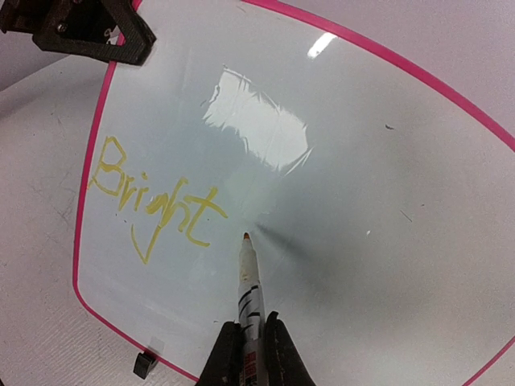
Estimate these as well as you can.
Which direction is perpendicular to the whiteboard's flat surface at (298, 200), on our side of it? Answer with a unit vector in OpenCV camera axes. x=-0.23, y=0.25, z=-0.94
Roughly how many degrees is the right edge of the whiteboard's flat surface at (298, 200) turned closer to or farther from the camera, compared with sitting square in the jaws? 15° closer to the camera
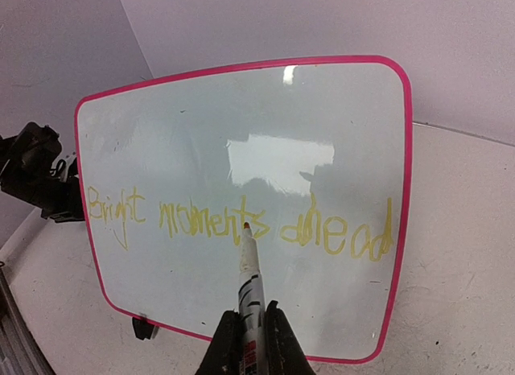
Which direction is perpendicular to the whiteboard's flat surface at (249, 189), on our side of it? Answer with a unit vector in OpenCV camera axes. x=-0.31, y=0.17, z=-0.94
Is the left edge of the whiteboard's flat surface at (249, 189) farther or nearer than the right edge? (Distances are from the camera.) farther
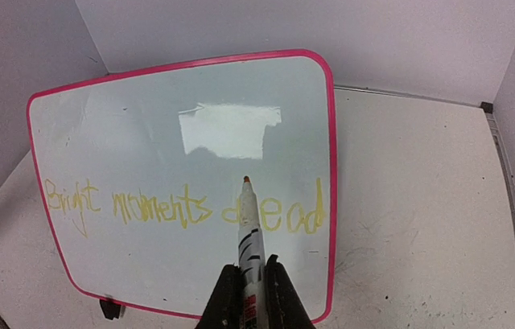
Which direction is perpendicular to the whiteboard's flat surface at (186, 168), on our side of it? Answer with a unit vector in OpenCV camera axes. x=-0.14, y=0.22, z=-0.97
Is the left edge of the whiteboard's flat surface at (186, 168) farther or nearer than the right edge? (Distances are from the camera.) farther
